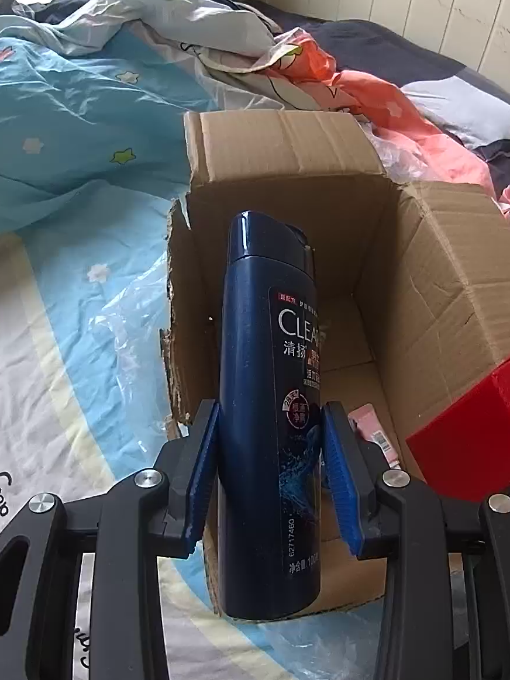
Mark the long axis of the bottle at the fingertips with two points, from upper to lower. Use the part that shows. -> 272,211 and 268,620
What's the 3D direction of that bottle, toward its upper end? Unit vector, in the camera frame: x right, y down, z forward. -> (0.03, -0.95, 0.30)
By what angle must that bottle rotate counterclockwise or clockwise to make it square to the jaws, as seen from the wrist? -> Turn it CCW by 1 deg.
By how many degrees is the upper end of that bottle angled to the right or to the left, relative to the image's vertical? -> Right by 1 deg.
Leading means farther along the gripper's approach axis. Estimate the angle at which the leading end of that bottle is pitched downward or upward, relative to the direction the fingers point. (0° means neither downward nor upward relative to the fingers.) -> Up by 54 deg.
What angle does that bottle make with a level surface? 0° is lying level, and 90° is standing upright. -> 9 deg.
